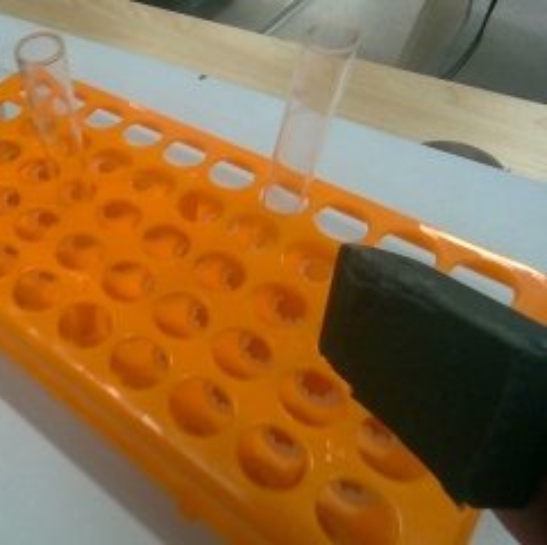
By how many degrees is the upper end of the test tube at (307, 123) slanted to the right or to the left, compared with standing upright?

1 deg to the left

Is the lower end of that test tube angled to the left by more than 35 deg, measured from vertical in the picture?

no

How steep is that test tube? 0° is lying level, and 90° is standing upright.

84 deg

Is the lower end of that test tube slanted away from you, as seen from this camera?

yes

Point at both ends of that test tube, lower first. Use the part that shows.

(282, 213) and (335, 22)

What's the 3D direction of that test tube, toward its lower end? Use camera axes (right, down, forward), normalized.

[-0.14, 0.52, 0.84]

